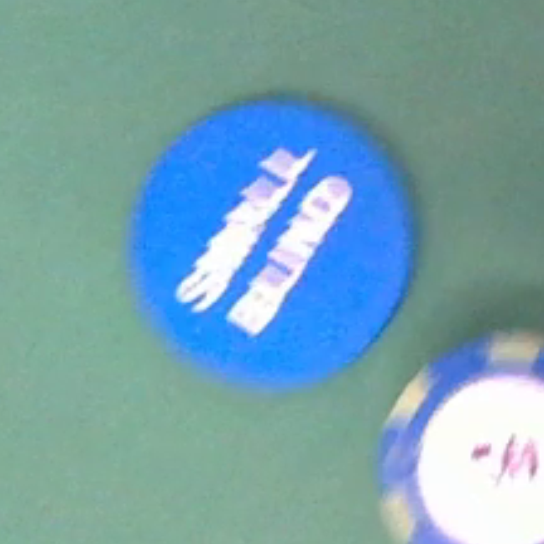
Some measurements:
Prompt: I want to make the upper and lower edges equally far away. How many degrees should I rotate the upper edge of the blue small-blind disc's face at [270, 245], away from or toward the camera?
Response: Turn it toward the camera by 8 degrees.

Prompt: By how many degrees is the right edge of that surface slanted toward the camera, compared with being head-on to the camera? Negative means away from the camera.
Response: 13

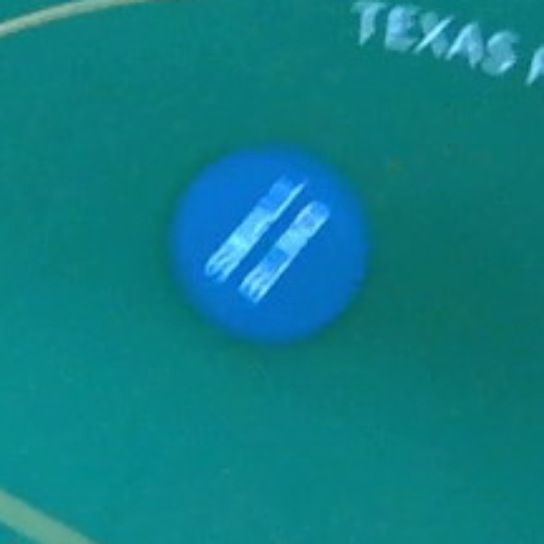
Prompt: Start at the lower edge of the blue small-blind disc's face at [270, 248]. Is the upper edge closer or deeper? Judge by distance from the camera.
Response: Deeper.

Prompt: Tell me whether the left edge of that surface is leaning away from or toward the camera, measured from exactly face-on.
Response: Toward.

